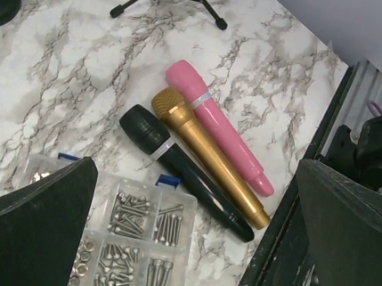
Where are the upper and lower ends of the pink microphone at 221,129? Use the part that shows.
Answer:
174,63 and 269,196
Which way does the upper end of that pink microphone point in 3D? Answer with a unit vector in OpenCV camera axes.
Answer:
[-0.58, -0.81, -0.03]
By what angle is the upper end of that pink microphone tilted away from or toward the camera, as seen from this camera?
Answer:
Toward by 3°
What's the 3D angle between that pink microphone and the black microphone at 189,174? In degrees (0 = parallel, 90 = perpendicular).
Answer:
9°
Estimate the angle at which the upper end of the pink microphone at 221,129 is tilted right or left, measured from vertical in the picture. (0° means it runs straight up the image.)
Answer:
Left by 36°
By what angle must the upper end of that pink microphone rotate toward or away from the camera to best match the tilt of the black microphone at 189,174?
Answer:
Turn it toward the camera by 6°
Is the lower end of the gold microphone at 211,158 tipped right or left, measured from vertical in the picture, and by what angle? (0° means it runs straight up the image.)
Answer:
Right by 40°
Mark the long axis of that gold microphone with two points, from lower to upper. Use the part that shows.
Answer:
267,225 and 158,93
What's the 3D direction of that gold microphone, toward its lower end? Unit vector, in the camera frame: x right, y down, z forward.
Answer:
[0.64, 0.77, 0.05]
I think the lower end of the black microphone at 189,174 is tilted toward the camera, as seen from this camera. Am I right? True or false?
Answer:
False
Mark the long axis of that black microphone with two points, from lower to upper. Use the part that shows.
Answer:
251,239 and 127,110
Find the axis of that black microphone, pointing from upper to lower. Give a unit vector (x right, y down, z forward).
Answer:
[0.68, 0.72, 0.11]
